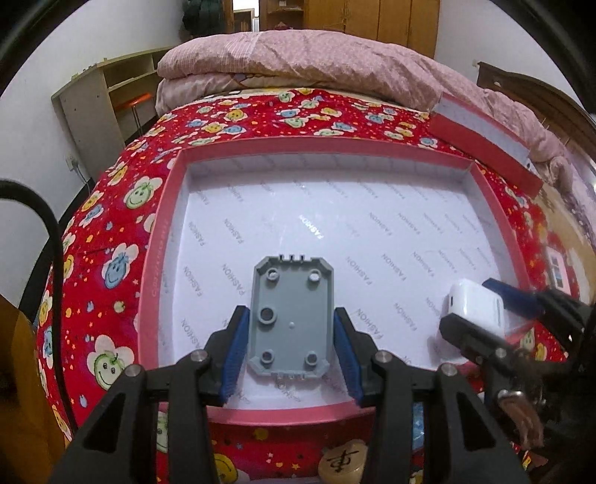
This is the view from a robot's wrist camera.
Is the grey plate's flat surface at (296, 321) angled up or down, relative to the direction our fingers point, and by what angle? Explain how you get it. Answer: Normal (right, down, forward): [0.04, -0.40, -0.91]
Fingers: [-0.05, -0.21, 0.98]
Result: 36° up
